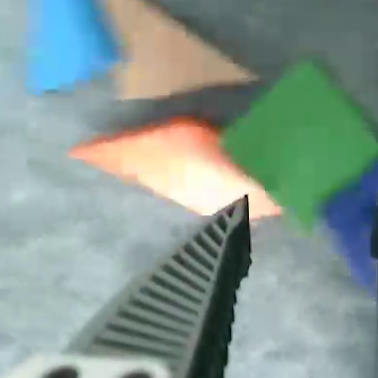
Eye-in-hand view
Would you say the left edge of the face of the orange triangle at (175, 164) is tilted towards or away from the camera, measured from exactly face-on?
away
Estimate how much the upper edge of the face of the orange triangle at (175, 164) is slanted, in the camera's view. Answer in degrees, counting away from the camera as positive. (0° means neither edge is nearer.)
-26
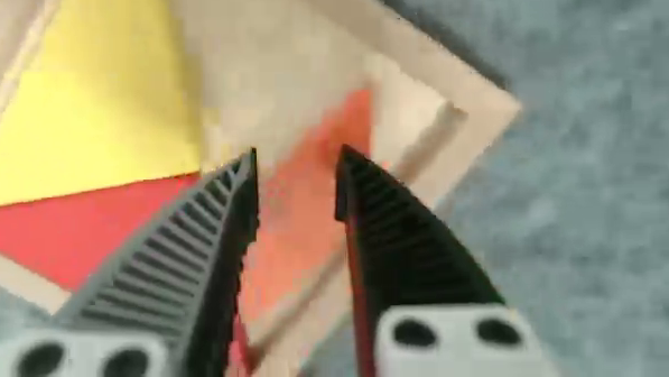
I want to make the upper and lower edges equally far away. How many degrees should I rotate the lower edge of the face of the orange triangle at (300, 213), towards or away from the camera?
turn it towards the camera by 29°
